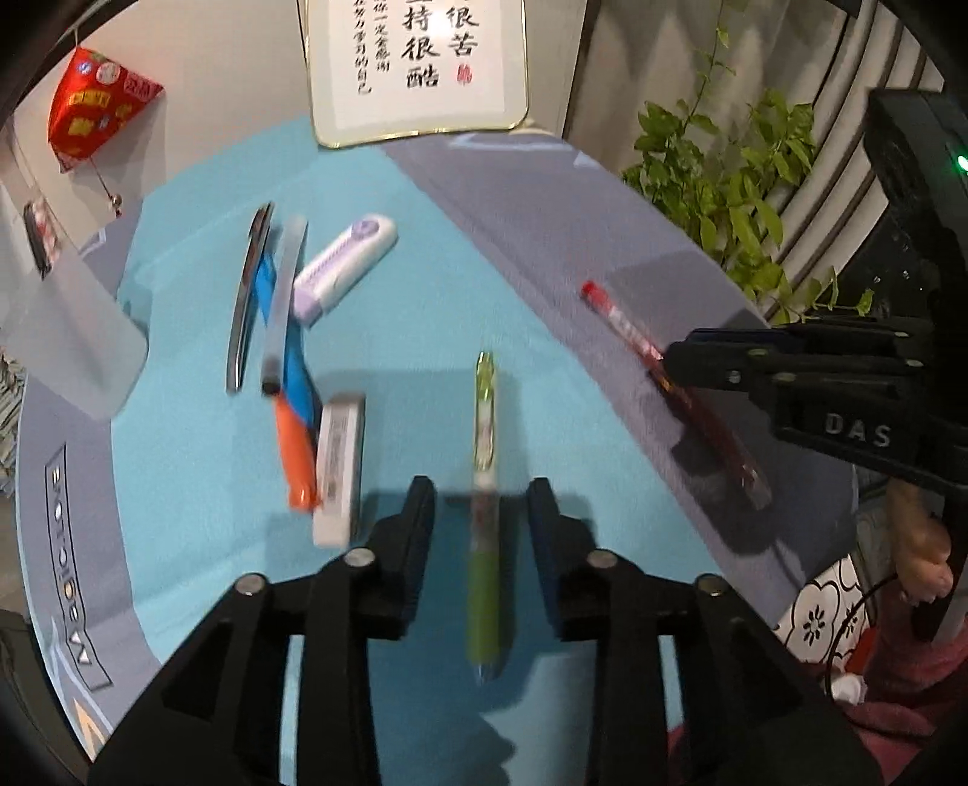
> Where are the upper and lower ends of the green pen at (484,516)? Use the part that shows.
(484,350) and (484,680)
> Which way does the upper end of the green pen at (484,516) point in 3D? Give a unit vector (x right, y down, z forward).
x=0.00, y=-0.90, z=0.43
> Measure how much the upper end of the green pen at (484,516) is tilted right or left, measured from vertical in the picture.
0°
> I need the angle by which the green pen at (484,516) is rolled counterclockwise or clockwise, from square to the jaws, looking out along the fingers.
0°
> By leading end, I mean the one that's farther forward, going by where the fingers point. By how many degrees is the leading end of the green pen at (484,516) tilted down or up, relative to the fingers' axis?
49° up
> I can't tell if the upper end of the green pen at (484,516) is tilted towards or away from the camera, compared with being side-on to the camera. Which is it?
Away
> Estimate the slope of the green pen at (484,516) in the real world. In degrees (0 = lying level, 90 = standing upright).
1°
